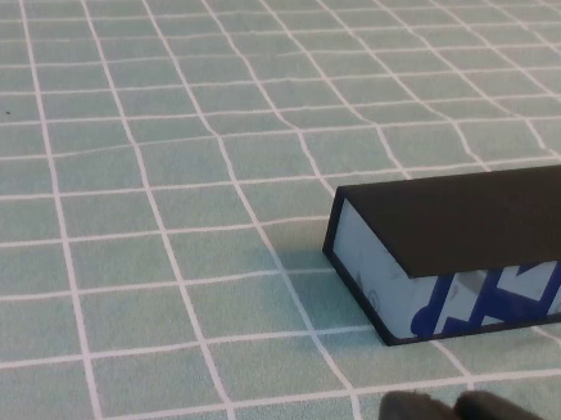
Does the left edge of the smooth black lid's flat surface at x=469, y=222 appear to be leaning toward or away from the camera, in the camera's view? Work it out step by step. Normal (right, down, forward): x=0.13, y=-0.82, z=-0.55
Result: toward
